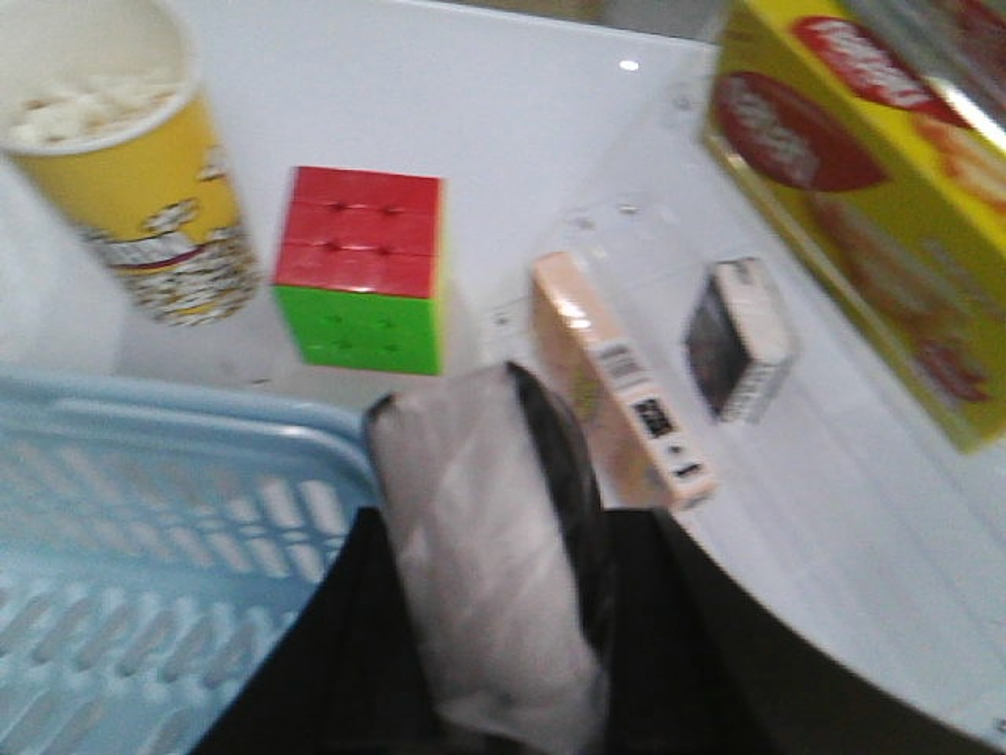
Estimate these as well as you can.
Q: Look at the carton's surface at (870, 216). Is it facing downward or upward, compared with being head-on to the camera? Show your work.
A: Normal (right, down, forward): [-0.89, 0.40, -0.23]
Result: Down
